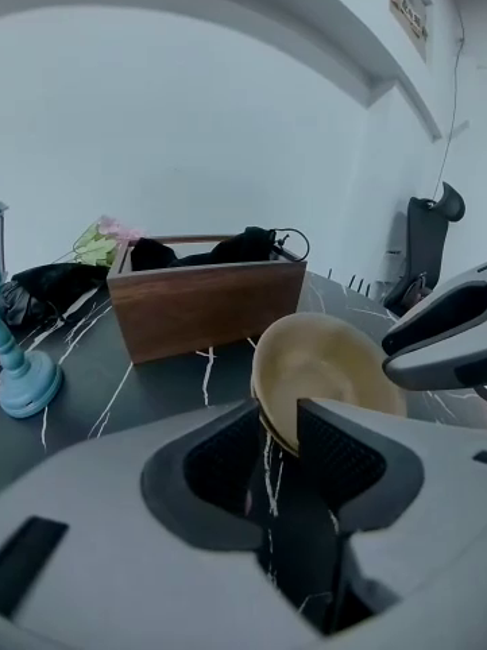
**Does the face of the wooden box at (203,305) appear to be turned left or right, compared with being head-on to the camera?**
Right

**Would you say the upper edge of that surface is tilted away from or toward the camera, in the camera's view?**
Toward the camera

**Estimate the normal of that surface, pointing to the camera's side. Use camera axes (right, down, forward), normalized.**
(0.39, 0.58, -0.71)

